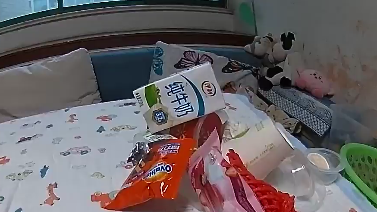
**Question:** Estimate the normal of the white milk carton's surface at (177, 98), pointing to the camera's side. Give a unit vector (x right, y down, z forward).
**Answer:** [-0.03, 0.22, -0.98]

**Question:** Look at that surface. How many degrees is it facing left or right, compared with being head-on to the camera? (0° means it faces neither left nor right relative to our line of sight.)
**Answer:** 4° left

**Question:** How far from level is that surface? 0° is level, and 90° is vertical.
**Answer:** 83°

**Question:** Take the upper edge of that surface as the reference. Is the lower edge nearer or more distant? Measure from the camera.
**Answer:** More distant

